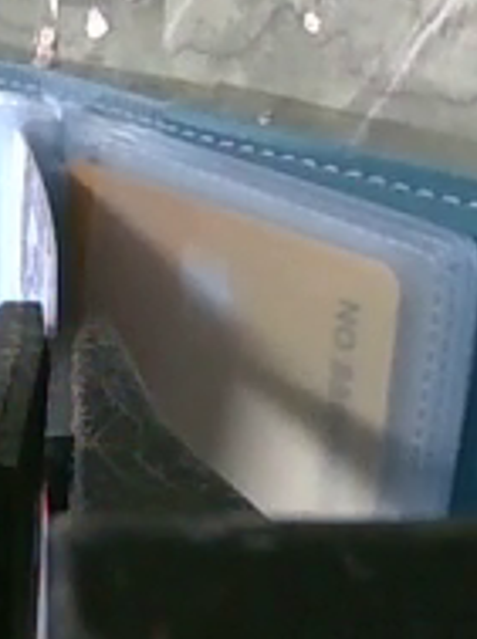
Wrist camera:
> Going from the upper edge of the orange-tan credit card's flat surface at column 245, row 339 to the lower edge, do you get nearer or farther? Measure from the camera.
farther
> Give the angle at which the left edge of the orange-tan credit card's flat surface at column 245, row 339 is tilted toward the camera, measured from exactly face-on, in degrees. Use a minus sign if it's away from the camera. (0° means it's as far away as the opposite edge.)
-41
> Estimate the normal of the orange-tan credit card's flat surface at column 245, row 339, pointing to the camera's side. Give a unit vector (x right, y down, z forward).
x=-0.65, y=0.22, z=-0.73
